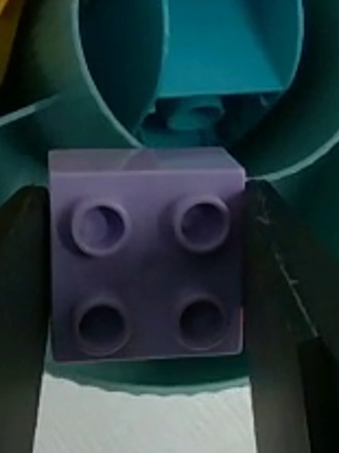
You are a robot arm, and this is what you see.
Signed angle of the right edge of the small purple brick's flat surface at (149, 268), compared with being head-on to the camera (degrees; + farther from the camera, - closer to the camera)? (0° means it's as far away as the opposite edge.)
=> 7
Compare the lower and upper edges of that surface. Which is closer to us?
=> Upper
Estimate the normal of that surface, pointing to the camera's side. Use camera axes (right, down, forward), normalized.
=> x=0.14, y=0.19, z=-0.97
